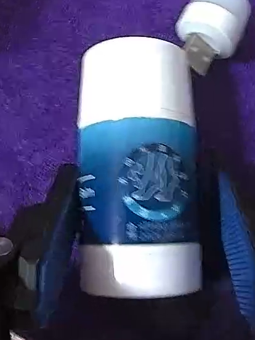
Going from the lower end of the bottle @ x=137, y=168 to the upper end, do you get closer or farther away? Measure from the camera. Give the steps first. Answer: Ends: upper x=141, y=37; lower x=134, y=298
Axis, lower to upper (right, down, forward): (0.03, -0.98, 0.17)
Result: Farther away
